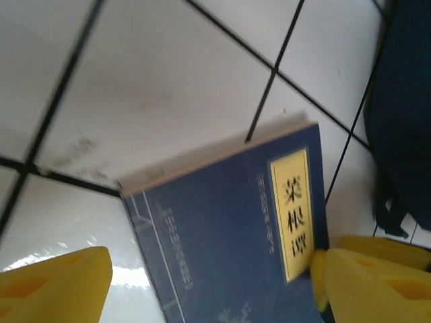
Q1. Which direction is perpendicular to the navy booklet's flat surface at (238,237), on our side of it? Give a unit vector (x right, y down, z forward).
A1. [0.52, 0.15, -0.84]

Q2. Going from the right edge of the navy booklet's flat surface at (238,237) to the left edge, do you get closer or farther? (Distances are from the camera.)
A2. Closer

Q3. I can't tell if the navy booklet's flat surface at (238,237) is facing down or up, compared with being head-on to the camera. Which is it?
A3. Down

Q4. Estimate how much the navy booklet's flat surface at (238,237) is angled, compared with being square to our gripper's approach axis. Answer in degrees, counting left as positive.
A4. -32

